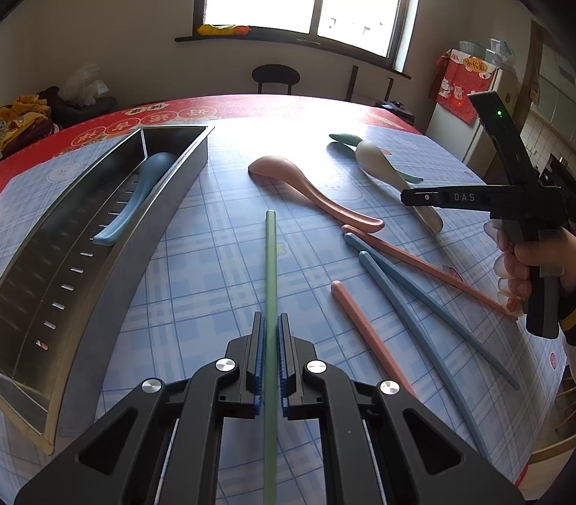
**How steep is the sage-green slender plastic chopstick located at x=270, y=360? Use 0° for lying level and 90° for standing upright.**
1 degree

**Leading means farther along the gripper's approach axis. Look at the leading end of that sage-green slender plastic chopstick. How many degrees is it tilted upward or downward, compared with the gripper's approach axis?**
up by 36 degrees

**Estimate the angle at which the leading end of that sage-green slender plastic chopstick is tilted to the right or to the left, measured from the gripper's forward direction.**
right by 1 degree

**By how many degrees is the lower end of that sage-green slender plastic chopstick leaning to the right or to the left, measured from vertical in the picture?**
0 degrees

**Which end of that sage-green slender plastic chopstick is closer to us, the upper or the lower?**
lower

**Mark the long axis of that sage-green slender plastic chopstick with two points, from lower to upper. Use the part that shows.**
x=270, y=504 and x=271, y=210

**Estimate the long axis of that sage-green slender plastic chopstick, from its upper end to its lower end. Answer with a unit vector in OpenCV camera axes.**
(0.04, 0.77, -0.64)

